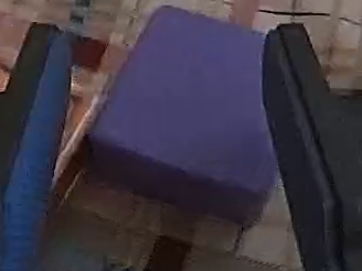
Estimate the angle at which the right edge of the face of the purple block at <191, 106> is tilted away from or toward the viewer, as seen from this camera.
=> 2° away.
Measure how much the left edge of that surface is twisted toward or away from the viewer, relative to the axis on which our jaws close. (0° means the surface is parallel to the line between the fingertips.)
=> 1° away.
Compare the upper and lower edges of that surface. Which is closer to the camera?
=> Lower.
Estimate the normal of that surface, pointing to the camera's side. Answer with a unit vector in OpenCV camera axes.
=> (0.02, -0.39, -0.92)
